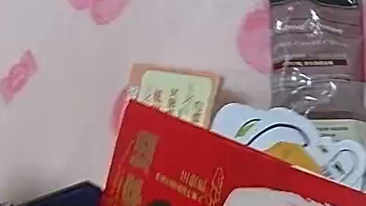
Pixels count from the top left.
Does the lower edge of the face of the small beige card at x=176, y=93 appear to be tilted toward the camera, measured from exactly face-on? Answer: yes
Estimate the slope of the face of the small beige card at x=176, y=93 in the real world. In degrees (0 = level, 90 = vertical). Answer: 7°
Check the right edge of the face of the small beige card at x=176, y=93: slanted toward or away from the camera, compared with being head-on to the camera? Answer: toward
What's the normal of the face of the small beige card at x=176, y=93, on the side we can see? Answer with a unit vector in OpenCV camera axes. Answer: (-0.60, -0.39, -0.70)
